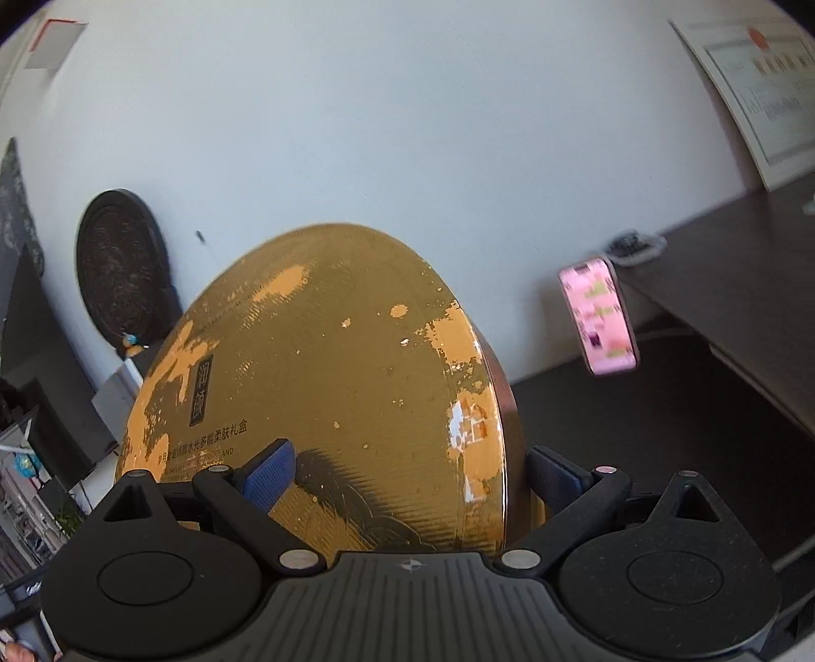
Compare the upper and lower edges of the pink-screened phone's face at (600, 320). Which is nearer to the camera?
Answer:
upper
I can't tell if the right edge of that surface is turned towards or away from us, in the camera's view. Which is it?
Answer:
towards
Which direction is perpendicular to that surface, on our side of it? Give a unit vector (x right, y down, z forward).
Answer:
[-0.66, 0.29, -0.70]
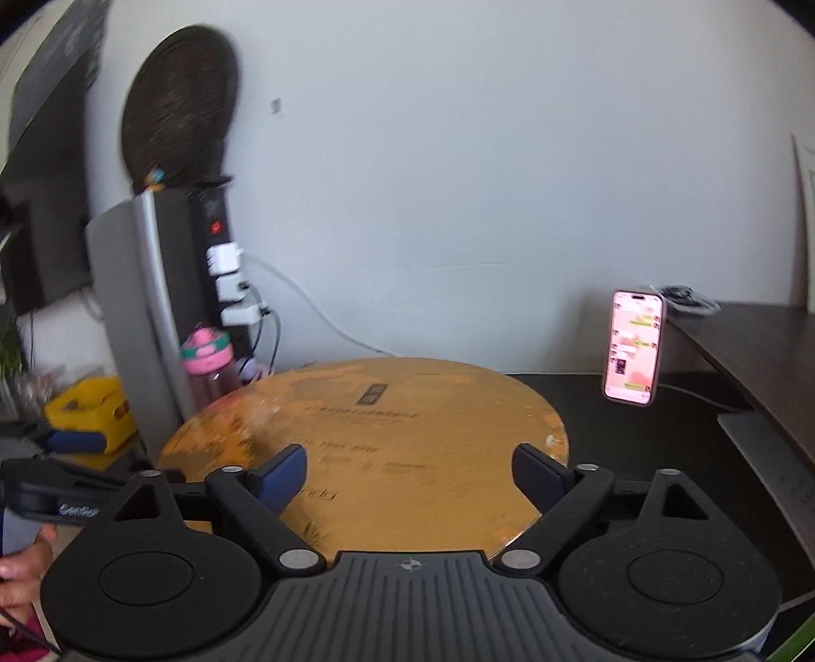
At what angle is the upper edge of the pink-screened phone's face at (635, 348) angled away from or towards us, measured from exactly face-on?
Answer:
6° towards
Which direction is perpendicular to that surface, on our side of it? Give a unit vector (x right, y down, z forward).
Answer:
[-0.66, 0.08, -0.75]
